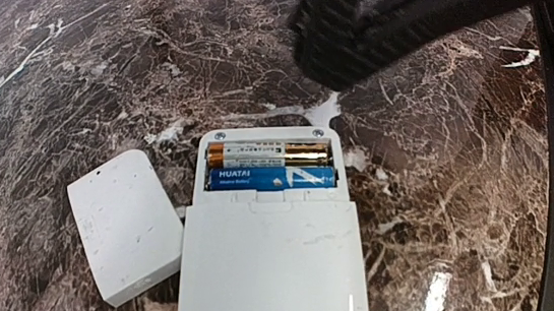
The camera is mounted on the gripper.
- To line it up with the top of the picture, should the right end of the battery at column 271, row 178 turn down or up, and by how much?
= Turn it 1 degree down.
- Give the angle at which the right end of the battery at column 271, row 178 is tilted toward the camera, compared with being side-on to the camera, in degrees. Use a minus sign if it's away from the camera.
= 1
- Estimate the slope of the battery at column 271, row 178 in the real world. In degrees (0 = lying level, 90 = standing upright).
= 1 degree.
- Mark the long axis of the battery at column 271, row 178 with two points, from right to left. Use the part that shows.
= column 334, row 178 and column 208, row 180
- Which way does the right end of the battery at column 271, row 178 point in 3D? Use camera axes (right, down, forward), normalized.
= [1.00, -0.02, 0.00]
